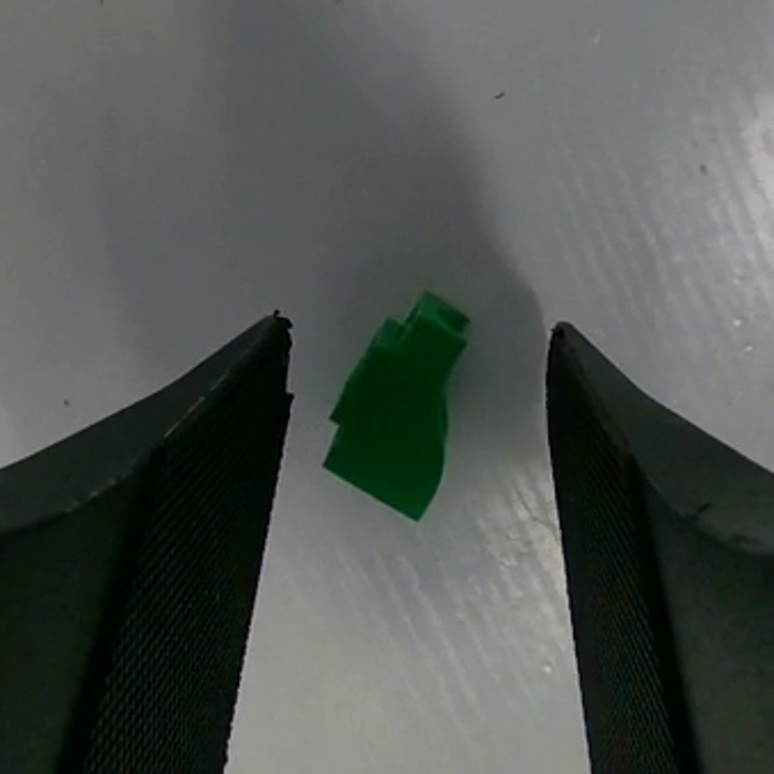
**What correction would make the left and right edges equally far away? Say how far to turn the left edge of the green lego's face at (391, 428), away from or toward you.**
Turn it toward me by 4°.

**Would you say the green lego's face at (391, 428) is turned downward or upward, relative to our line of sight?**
Downward.

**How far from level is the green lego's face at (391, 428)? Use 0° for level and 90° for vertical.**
4°.

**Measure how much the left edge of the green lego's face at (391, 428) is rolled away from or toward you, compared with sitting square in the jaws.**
0°.

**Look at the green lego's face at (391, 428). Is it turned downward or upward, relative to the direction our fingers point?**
Upward.

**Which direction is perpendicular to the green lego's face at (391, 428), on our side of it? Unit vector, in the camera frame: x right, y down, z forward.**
(-0.07, 0.29, -0.95)

